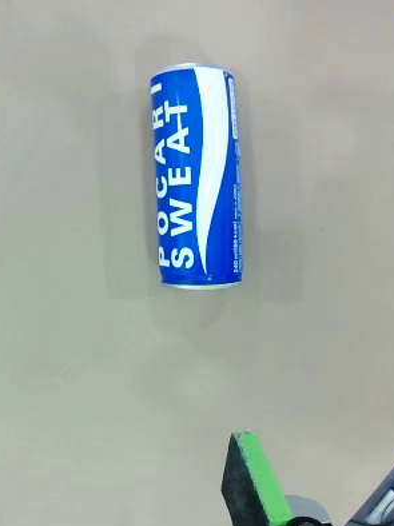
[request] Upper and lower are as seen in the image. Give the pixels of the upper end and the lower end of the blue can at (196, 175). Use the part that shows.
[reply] (185, 63) and (201, 288)
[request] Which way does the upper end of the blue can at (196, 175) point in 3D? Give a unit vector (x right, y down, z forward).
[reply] (-0.04, -1.00, -0.08)
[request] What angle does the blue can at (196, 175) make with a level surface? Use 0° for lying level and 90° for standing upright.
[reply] 1°
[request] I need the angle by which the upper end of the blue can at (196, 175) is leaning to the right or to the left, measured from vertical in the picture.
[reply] 4° left
